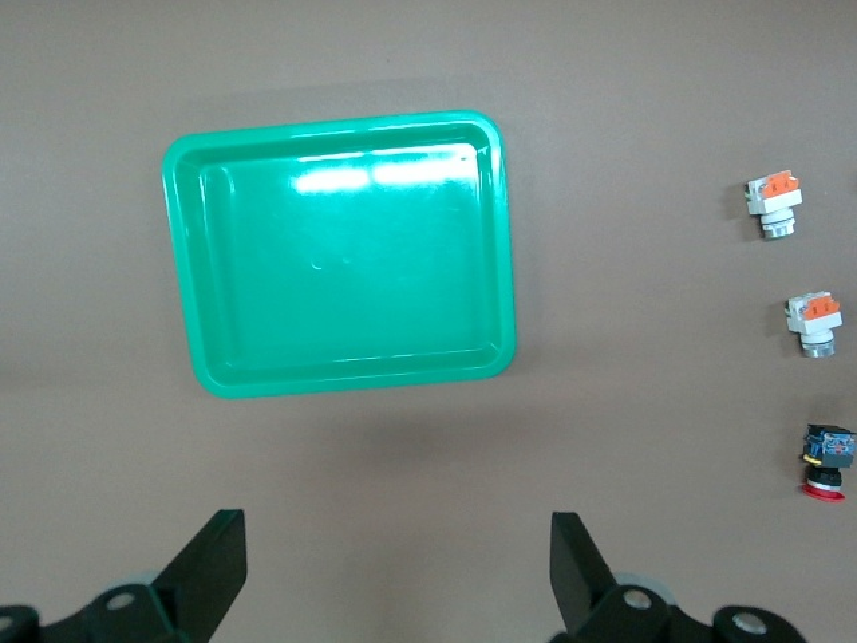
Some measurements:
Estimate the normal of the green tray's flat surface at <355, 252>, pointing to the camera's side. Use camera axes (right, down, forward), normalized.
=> [-0.01, 0.15, -0.99]
